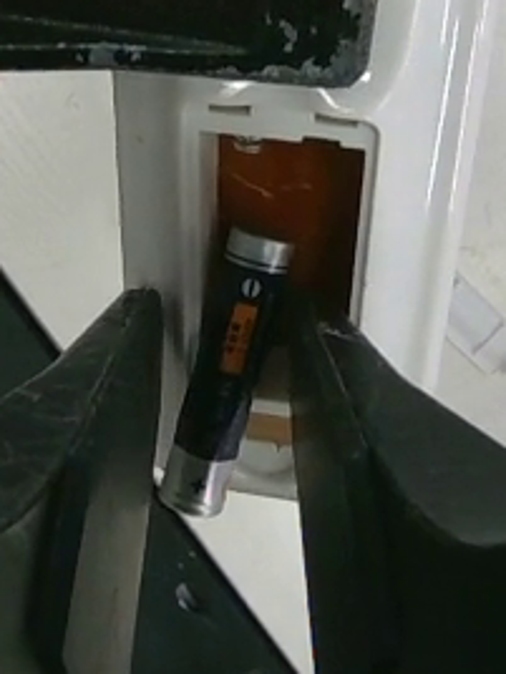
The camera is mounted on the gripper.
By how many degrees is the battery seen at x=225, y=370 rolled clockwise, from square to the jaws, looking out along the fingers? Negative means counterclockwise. 15
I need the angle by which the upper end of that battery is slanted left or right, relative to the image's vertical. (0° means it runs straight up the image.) 14° right
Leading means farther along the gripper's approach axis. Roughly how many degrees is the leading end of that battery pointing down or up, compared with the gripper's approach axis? 57° up
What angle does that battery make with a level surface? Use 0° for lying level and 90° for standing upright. 1°
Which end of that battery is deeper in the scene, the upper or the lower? The lower end
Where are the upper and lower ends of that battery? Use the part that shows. x=259, y=233 and x=190, y=514
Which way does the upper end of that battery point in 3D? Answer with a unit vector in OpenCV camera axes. [0.22, -0.88, -0.41]
